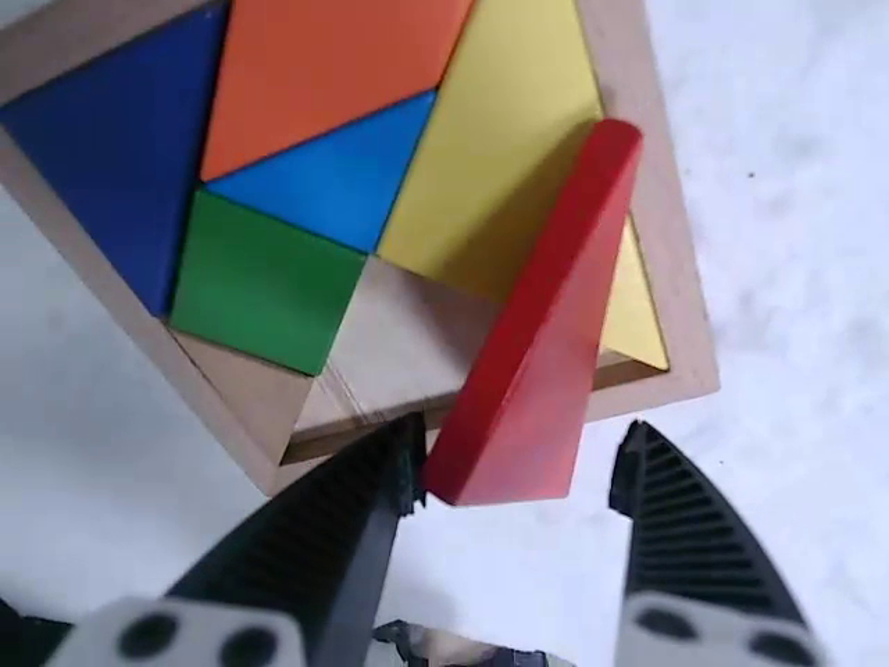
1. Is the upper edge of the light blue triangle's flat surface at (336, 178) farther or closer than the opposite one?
closer
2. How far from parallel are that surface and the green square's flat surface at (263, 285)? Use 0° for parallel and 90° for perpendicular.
1 degree
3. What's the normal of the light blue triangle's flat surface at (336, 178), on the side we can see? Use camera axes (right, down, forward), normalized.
[-0.06, 0.63, -0.78]
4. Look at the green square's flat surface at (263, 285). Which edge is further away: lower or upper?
lower
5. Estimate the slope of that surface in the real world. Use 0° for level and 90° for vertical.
1 degree
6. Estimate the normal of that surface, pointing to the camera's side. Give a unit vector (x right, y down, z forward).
[-0.05, 0.61, -0.79]
